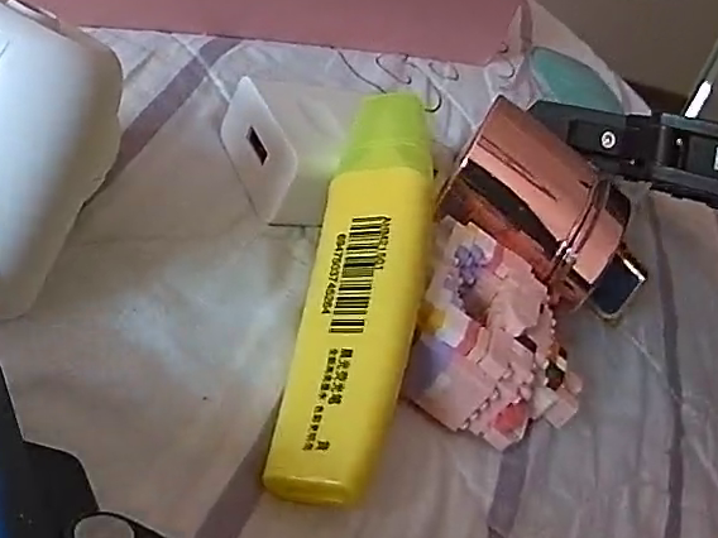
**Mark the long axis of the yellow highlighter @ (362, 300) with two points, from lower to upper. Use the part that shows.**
(307, 505) and (393, 91)

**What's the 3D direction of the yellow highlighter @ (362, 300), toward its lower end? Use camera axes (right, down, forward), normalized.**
[-0.16, 0.82, -0.55]

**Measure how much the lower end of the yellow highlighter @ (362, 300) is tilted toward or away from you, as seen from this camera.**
34° toward.

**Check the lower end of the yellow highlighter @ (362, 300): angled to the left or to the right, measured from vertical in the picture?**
Left.

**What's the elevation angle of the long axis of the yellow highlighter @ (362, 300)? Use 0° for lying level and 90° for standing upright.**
17°.

